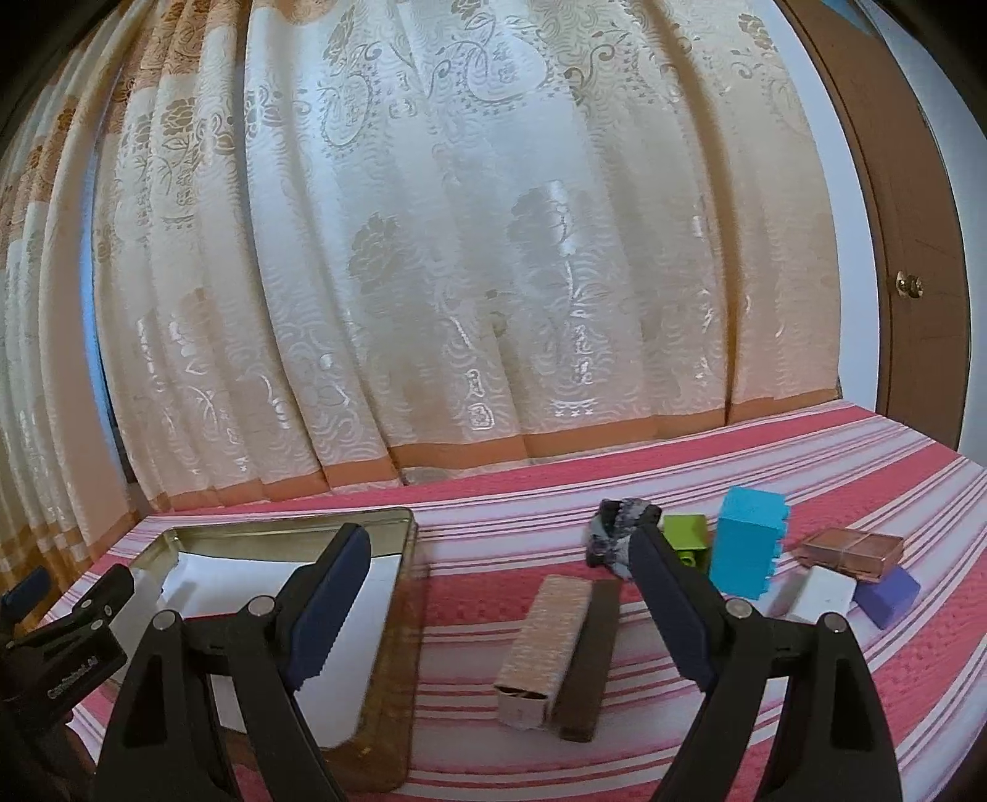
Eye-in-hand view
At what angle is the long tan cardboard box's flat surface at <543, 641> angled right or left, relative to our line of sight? left by 7 degrees
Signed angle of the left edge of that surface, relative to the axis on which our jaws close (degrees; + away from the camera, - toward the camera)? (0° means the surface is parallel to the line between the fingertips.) 9
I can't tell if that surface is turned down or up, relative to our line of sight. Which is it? up
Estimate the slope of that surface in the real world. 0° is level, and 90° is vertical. 1 degree
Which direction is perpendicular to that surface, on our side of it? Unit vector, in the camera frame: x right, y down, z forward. x=-0.16, y=-0.96, z=-0.23
